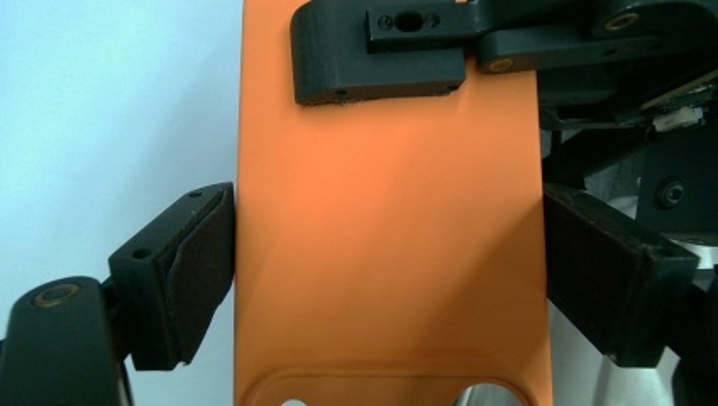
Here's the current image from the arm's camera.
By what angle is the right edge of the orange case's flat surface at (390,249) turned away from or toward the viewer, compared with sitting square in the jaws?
1° toward
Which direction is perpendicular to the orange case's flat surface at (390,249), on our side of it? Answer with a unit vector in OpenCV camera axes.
x=-0.02, y=0.03, z=-1.00
